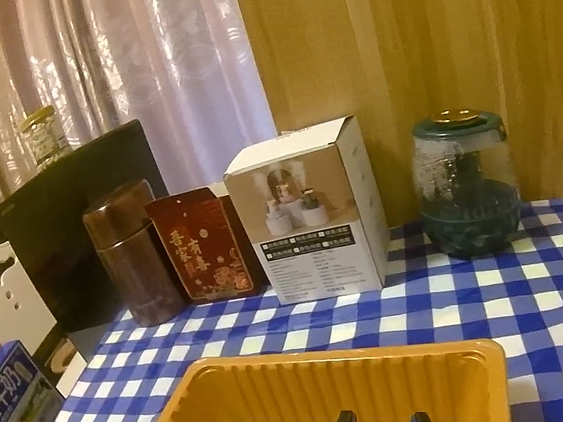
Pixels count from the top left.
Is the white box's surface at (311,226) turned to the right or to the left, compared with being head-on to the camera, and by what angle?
14° left
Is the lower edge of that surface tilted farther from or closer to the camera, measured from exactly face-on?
farther
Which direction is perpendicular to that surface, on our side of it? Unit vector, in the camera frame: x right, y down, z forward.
x=-0.28, y=0.44, z=-0.85
